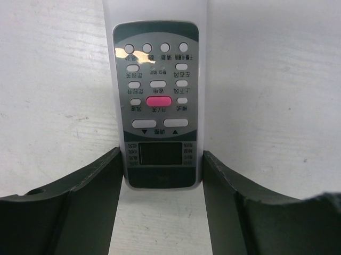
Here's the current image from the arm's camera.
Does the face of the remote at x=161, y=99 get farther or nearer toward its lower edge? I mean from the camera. farther
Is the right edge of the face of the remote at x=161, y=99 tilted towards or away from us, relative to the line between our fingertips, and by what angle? 0°
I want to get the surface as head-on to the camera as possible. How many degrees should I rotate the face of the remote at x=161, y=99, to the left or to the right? turn it 3° to the right
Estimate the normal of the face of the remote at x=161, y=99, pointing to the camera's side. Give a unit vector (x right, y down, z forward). [-0.01, 0.32, -0.95]
